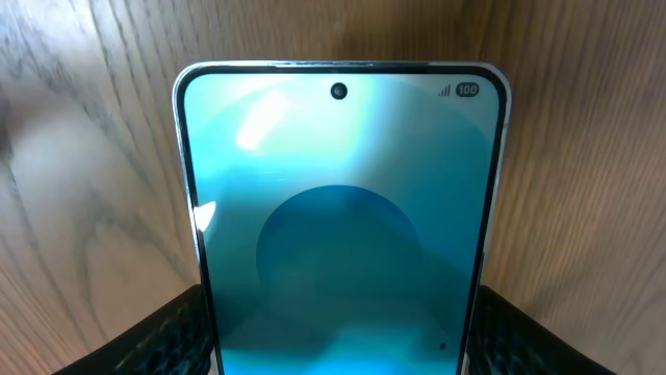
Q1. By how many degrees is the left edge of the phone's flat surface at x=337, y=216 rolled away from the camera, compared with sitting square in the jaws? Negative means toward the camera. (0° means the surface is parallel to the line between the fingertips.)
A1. 2

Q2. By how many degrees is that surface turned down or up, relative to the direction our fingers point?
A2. up by 7 degrees

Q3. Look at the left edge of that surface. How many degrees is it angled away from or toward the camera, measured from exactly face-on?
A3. away by 2 degrees

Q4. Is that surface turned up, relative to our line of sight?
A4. no

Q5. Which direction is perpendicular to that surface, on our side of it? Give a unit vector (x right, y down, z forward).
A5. x=-0.05, y=0.33, z=-0.94

